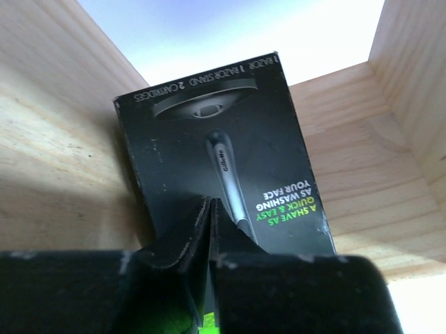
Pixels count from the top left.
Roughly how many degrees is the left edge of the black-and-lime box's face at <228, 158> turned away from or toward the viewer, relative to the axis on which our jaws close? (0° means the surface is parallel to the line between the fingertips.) 1 degree toward
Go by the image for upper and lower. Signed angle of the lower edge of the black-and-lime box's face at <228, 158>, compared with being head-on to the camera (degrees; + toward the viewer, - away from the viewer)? -1
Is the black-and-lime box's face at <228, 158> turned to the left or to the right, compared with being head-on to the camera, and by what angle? 1 degree right
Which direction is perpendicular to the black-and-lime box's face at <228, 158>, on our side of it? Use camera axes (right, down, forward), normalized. x=0.00, y=0.04, z=-1.00
